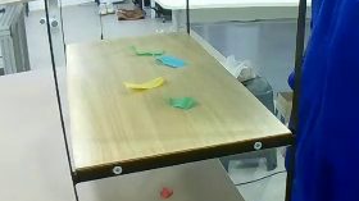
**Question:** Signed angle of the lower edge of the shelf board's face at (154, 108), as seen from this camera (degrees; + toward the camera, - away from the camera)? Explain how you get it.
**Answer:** Normal (right, down, forward): x=-0.04, y=-0.92, z=-0.39
Result: 66

